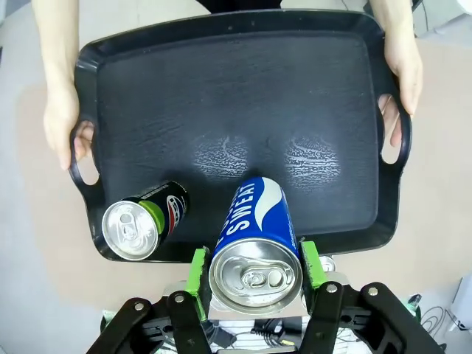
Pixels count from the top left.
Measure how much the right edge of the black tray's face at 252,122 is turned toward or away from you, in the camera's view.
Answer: 0°.
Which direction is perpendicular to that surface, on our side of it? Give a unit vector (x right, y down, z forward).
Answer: x=-0.07, y=0.14, z=-0.99
